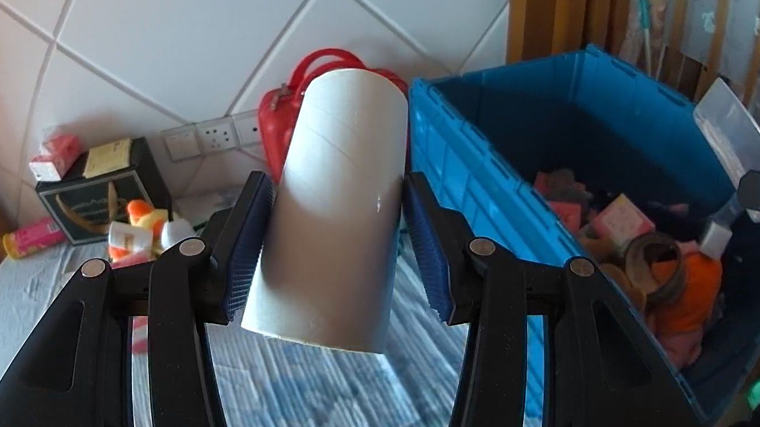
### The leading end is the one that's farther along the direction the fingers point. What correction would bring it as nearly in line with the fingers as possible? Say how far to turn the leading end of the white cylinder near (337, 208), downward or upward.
turn it down by 33 degrees

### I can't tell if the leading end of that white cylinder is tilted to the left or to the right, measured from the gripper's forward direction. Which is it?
right

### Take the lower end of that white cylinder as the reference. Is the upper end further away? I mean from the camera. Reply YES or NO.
YES

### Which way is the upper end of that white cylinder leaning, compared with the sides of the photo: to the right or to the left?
right

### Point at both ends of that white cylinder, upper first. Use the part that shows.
(362, 70) and (310, 344)

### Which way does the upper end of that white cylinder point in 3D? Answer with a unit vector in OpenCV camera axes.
[0.10, -0.92, 0.37]

